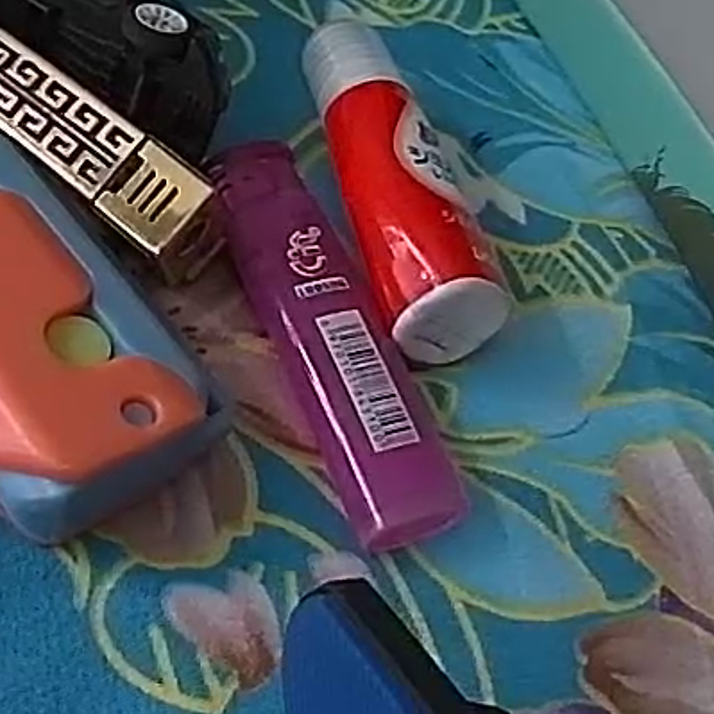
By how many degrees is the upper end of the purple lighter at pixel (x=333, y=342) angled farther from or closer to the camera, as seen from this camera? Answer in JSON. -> {"direction": "farther", "degrees": 28}
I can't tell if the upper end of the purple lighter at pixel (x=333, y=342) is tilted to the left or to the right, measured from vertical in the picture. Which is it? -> Left
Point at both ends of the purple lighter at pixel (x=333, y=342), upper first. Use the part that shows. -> (x=234, y=148) and (x=420, y=540)
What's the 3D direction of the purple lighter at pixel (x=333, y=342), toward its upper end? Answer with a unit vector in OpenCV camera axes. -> x=-0.41, y=-0.80, z=0.43
